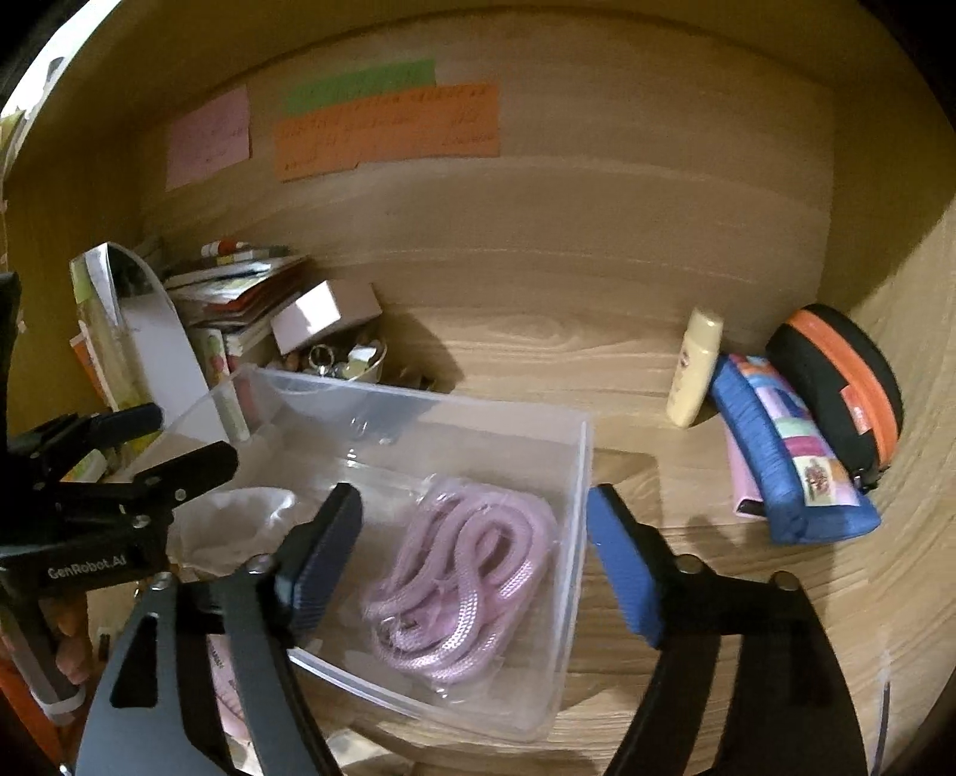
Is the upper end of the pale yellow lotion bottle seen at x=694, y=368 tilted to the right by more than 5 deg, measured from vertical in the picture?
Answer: Yes.
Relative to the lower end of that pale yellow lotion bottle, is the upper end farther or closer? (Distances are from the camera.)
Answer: Closer.
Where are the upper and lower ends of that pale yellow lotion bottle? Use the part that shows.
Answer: x=707, y=310 and x=678, y=425
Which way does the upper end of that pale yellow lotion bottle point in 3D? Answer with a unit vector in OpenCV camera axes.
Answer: [-0.05, -0.84, -0.54]
